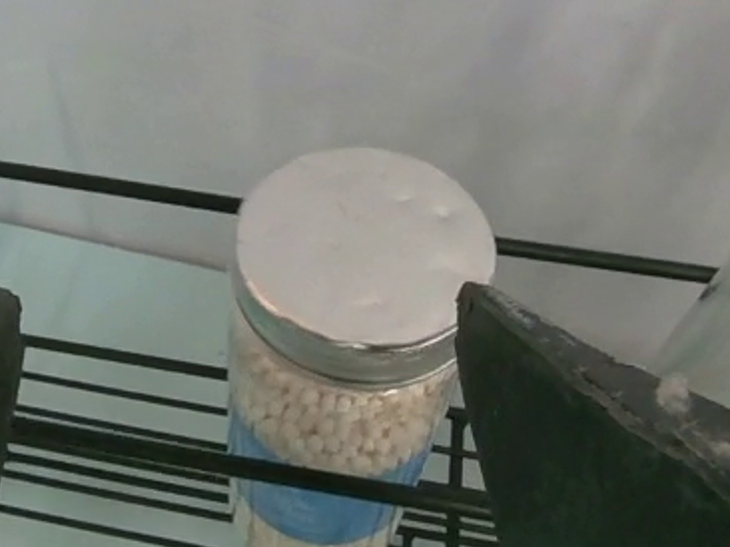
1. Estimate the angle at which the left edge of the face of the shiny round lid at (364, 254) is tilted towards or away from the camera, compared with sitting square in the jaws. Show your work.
Normal (right, down, forward): (0.15, -0.57, -0.81)
Line between the fingertips: (0.99, 0.00, 0.14)
Result: 2 degrees towards the camera
